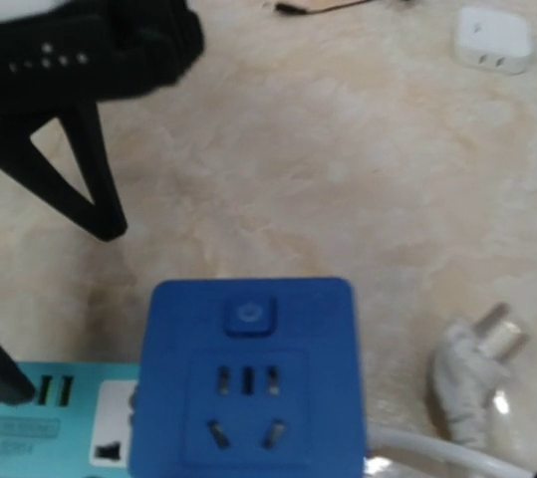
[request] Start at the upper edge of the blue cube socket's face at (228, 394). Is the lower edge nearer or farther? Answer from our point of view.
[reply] nearer
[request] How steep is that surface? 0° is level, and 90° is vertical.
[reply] 2 degrees
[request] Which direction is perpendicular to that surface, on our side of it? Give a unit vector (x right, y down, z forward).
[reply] x=-0.05, y=-0.60, z=-0.80
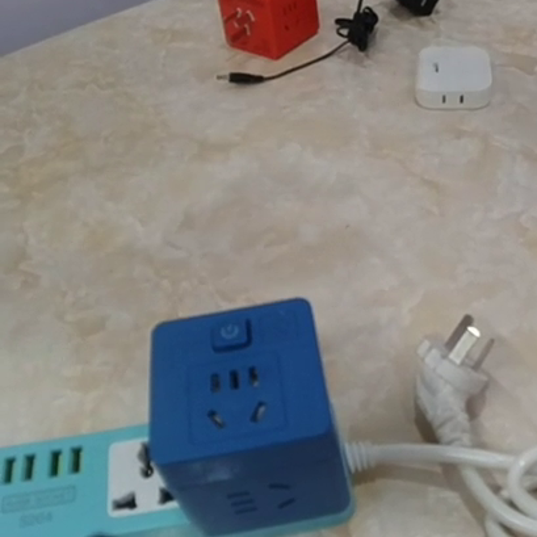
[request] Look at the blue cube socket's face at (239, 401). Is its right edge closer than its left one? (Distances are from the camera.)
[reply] yes
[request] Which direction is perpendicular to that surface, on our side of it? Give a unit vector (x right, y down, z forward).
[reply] x=-0.14, y=-0.69, z=-0.71
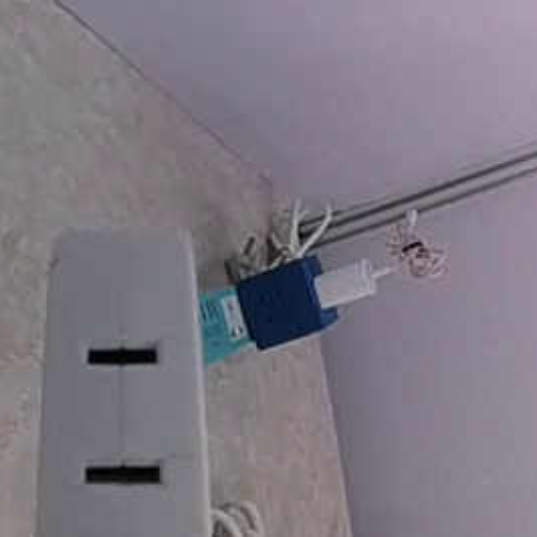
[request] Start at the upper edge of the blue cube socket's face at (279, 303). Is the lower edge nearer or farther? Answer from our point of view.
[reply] farther
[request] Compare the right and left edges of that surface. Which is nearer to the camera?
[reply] right
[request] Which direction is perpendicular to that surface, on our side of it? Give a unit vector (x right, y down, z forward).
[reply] x=-0.25, y=0.13, z=-0.96
